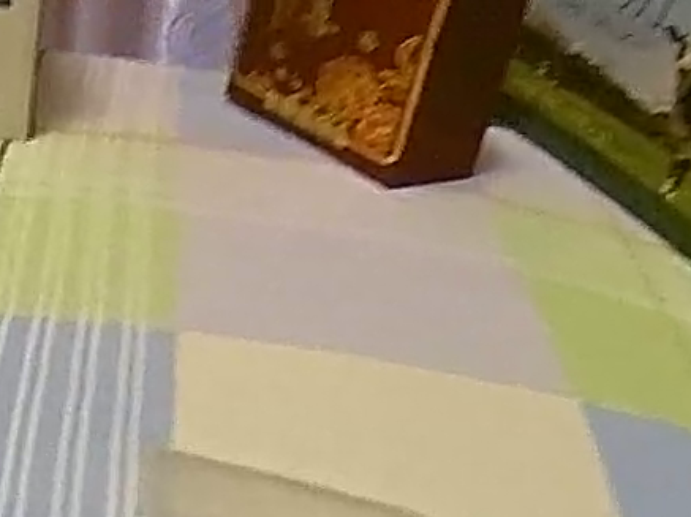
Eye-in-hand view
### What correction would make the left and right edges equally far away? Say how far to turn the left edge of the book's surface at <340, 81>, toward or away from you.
turn it toward me by 40°

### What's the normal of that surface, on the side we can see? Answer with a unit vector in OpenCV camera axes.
(-0.65, 0.18, -0.74)

